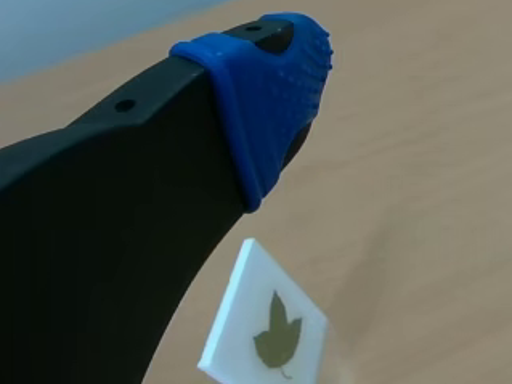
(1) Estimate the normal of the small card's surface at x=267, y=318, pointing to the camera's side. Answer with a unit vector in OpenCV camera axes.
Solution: x=0.82, y=-0.09, z=-0.56
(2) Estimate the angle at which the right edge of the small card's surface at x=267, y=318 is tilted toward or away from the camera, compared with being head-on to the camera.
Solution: 57° away
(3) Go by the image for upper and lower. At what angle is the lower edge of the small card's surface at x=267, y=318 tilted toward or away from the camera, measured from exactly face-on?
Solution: 3° toward
